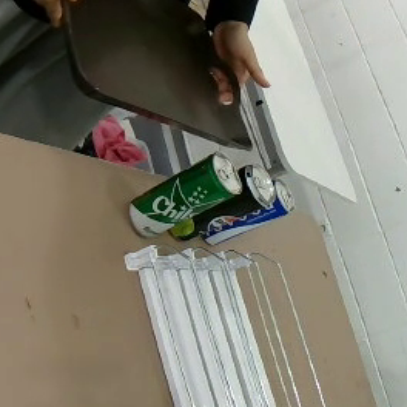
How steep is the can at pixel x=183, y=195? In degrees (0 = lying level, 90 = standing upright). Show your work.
Ends: left x=133, y=224; right x=233, y=167
Axis, right to left (right, down, forward): (-0.78, 0.42, 0.46)
Up: (0.81, -0.37, -0.46)
Result: 87 deg

